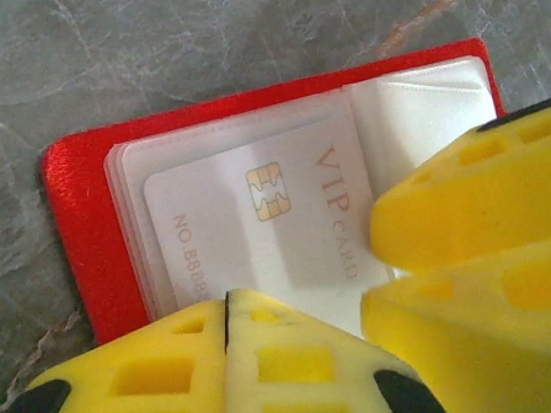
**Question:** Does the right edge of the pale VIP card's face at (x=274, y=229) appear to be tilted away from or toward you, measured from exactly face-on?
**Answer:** away from me

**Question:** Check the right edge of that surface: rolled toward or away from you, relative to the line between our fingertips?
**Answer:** away from me

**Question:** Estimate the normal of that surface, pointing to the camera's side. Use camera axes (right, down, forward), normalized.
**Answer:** [0.52, -0.03, -0.85]

